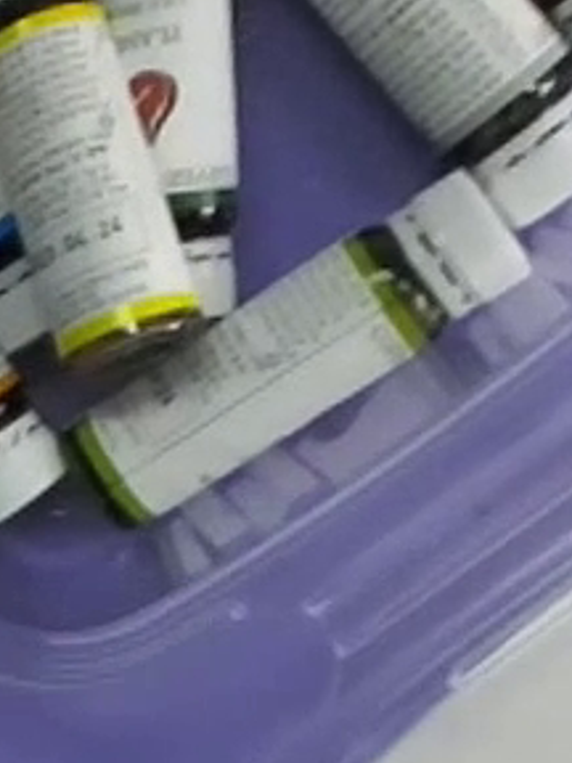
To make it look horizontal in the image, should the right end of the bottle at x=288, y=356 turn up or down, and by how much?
turn it down by 33°
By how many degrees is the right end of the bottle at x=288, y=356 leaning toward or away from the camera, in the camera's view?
toward by 4°
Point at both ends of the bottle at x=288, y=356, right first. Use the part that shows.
x=502, y=215 and x=94, y=484
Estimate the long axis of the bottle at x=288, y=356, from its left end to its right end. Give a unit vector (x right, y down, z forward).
x=0.83, y=-0.55, z=-0.07
